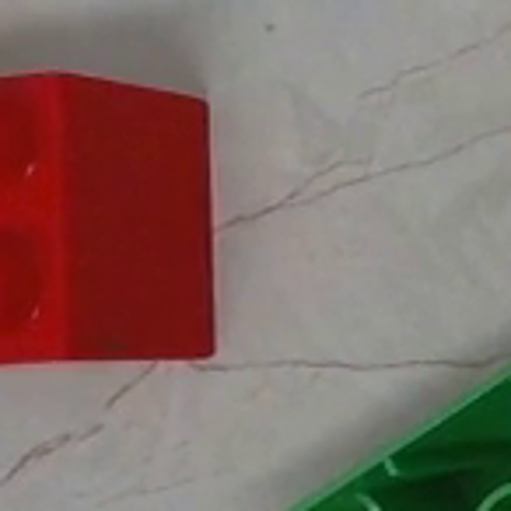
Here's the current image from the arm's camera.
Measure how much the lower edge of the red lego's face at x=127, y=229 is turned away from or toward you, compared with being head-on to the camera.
6 deg toward me
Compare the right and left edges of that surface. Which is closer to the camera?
the left edge
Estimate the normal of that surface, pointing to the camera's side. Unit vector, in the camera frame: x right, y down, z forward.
x=0.72, y=-0.07, z=-0.69
